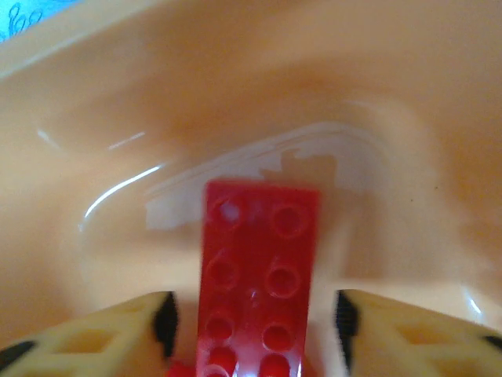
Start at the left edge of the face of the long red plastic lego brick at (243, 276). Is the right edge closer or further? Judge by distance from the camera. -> Closer
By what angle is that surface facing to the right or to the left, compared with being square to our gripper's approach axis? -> 8° left
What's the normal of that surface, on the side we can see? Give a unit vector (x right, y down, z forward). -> x=-0.13, y=0.05, z=-0.99
